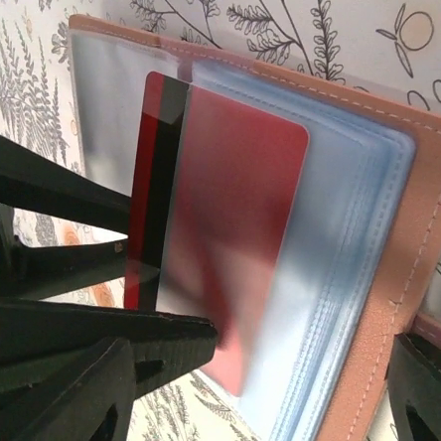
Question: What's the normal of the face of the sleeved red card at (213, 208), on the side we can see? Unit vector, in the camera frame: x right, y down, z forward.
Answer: [-0.71, 0.26, -0.65]

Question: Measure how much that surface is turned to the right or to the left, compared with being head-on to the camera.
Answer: 48° left

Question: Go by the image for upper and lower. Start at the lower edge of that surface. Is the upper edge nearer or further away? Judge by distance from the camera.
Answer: nearer

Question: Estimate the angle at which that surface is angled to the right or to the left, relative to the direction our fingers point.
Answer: 39° left

